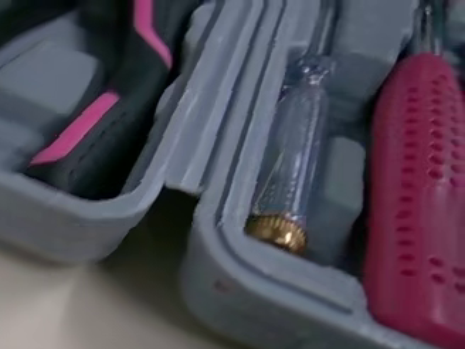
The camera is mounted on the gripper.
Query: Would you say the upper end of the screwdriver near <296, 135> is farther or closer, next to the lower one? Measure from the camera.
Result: Farther.
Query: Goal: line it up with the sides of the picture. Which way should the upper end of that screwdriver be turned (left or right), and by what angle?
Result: Turn it left by 13 degrees.
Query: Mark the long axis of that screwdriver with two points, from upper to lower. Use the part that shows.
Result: <327, 0> and <270, 250>
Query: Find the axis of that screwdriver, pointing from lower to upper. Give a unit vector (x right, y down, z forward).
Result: (0.15, -0.60, 0.79)
